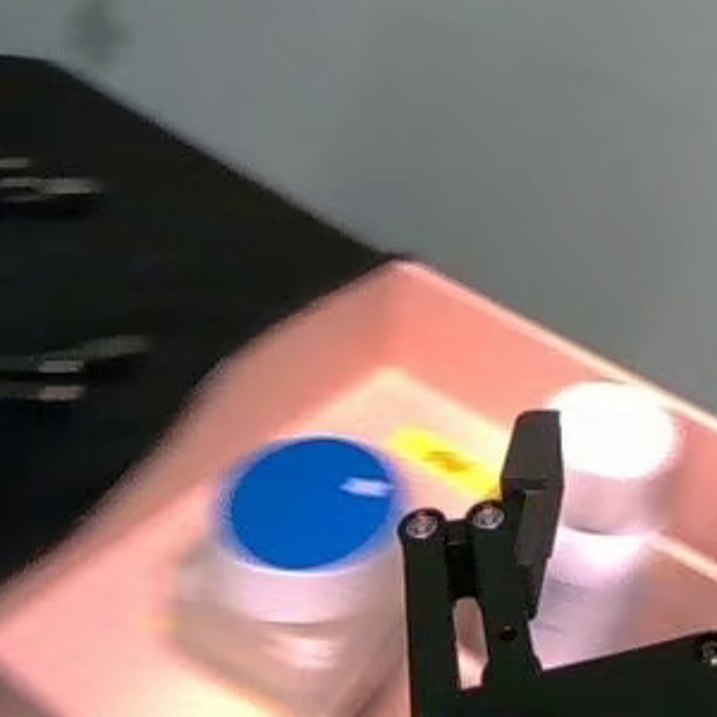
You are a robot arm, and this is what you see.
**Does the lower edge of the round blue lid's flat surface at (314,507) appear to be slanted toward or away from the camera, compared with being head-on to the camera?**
toward the camera

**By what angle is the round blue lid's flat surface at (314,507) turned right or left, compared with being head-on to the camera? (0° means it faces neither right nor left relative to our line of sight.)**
1° right

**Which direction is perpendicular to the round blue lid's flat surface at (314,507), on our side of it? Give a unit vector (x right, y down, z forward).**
[0.05, -0.68, -0.73]

